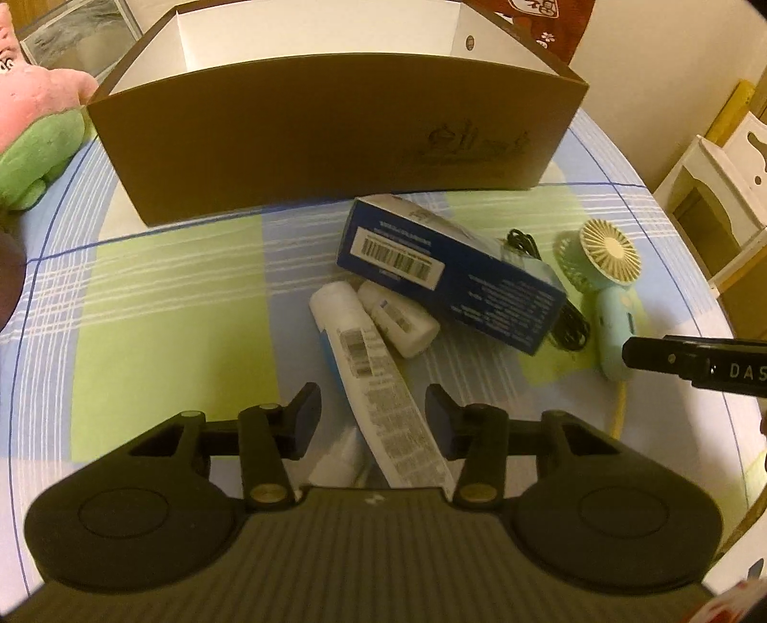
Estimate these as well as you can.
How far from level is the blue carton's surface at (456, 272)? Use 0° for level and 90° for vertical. 54°
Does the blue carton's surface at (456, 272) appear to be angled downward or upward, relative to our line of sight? down
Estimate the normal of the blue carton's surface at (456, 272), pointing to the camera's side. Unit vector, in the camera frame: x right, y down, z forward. x=-0.28, y=0.36, z=-0.89
